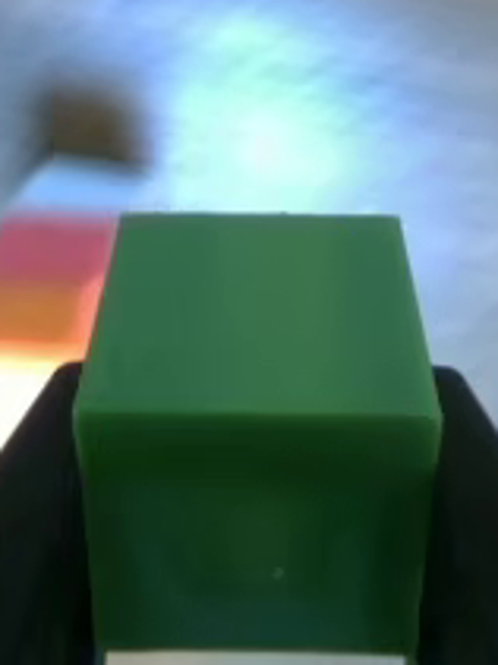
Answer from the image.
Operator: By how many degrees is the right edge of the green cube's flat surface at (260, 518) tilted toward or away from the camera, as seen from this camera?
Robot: 0°
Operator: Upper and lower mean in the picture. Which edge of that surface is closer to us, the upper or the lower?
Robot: upper
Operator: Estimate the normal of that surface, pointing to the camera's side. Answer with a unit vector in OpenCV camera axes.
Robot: x=-0.02, y=0.47, z=-0.88
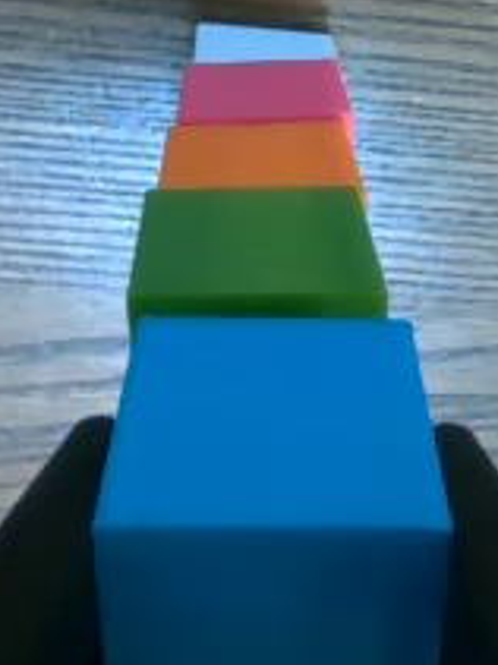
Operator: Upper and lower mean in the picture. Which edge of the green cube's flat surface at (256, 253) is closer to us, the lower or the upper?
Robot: lower
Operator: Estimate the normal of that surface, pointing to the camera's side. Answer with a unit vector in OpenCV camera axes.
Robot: x=-0.04, y=-0.79, z=-0.61
